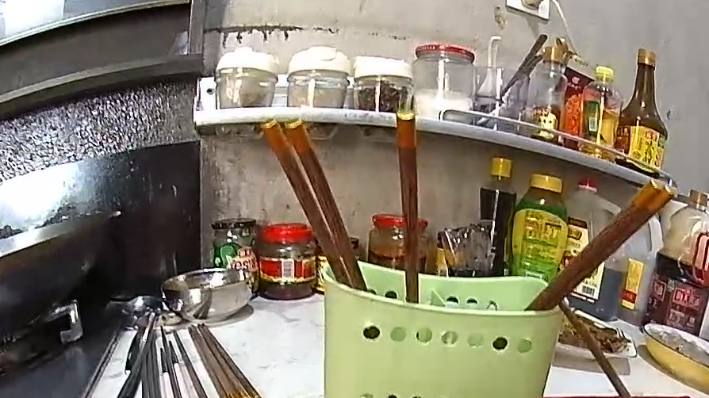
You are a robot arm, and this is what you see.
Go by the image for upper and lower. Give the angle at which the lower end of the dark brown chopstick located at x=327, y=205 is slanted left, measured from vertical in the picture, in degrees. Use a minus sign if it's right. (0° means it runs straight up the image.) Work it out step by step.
Ends: lower x=360, y=293; upper x=293, y=120
Result: -21

